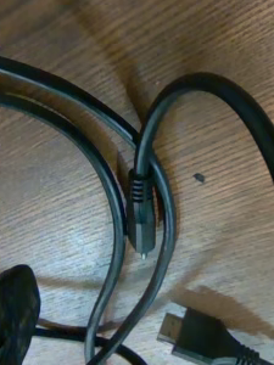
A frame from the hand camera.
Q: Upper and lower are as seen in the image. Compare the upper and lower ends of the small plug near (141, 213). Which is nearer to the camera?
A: The upper end
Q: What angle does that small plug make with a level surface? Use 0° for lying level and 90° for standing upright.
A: 2 deg
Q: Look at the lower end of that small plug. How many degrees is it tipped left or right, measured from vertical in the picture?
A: 3 deg right
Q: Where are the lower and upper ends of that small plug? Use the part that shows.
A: (143, 257) and (139, 170)
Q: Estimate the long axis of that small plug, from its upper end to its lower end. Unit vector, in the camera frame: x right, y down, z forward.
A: [0.05, 0.85, 0.53]
